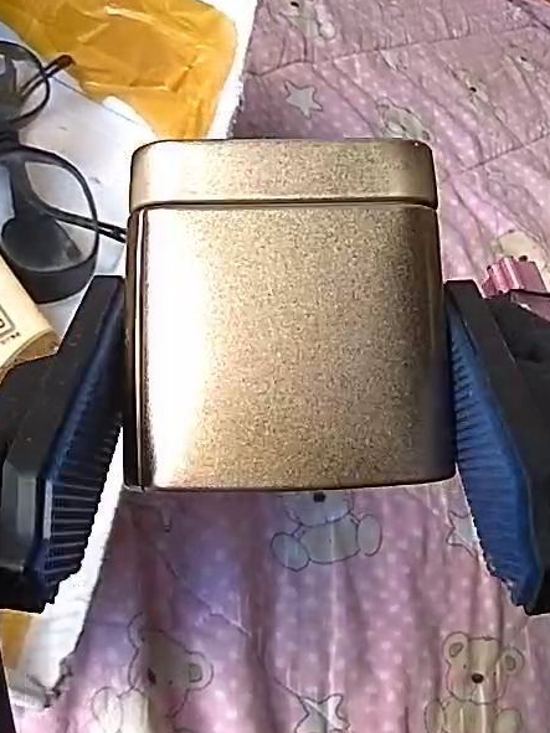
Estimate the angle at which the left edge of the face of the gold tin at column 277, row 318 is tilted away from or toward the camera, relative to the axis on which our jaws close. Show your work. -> Normal (right, down, forward): x=-0.01, y=-0.05, z=-1.00
Line between the fingertips: x=1.00, y=0.00, z=0.00
Result: 1° away.
